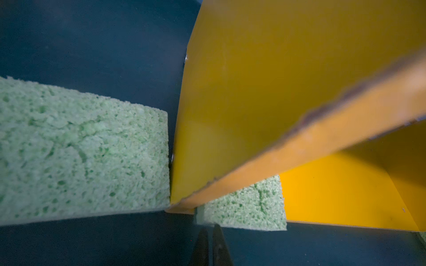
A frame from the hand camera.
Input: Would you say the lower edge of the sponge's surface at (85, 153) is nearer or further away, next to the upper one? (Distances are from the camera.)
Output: Nearer.
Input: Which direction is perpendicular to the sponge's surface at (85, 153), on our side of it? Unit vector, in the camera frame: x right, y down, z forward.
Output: x=0.49, y=-0.43, z=-0.76
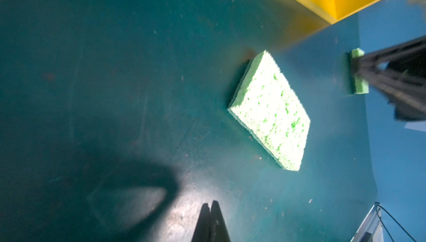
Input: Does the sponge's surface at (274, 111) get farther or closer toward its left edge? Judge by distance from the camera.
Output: Closer.
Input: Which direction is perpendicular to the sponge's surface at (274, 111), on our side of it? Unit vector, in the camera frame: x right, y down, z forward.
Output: x=0.55, y=-0.03, z=-0.83
